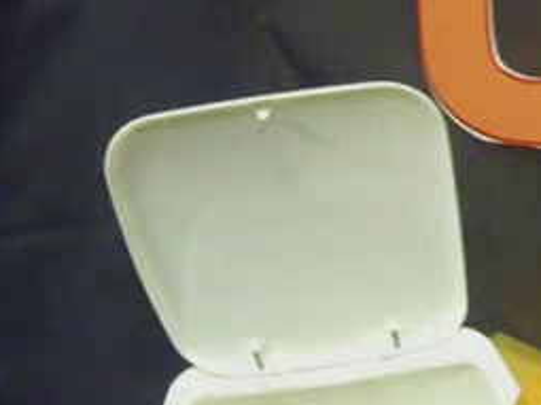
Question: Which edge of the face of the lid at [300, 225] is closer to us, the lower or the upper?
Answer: upper

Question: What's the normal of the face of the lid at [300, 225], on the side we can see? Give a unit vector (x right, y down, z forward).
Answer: [-0.02, 0.39, -0.92]

